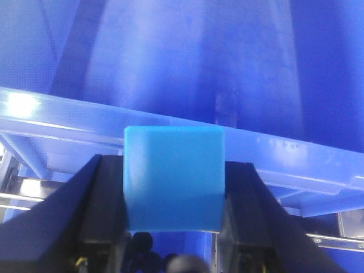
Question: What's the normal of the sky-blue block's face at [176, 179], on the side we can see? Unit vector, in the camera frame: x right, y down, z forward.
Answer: x=0.09, y=0.06, z=-0.99

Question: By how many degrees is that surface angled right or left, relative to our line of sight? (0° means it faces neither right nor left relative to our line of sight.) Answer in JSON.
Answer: {"direction": "right", "degrees": 4}

